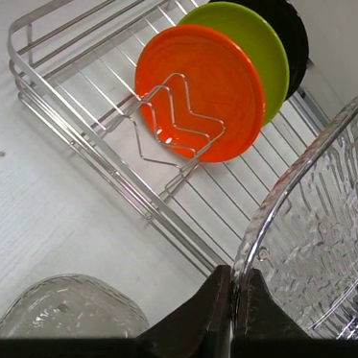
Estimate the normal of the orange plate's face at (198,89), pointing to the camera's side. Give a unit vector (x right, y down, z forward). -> [-0.41, 0.45, -0.79]
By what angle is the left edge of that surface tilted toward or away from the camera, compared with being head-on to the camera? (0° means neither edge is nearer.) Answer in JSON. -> {"direction": "away", "degrees": 23}
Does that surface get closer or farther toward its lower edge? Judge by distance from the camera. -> Farther
